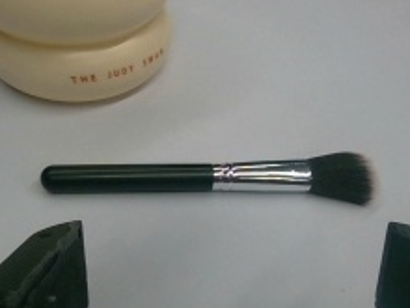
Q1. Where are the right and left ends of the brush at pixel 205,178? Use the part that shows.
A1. 371,176 and 41,180

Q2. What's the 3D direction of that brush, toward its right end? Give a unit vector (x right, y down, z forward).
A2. (0.99, 0.00, 0.15)

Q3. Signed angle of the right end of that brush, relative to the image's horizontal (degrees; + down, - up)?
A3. -1

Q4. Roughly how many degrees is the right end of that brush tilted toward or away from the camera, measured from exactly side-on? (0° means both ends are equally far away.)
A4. 10 deg away from the camera

